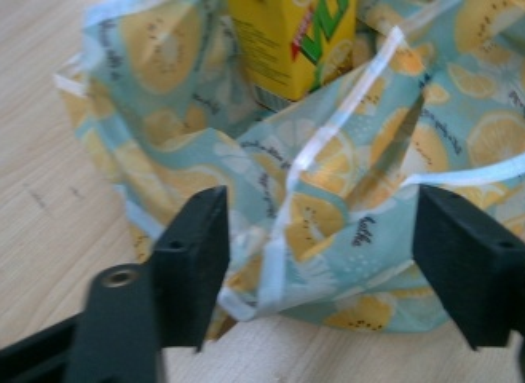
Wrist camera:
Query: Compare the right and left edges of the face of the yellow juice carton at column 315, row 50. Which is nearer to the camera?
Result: left
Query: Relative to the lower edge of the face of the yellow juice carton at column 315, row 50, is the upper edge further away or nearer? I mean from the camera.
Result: nearer
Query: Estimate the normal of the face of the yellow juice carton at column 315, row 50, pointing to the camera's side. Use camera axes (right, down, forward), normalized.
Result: [0.72, 0.51, -0.47]
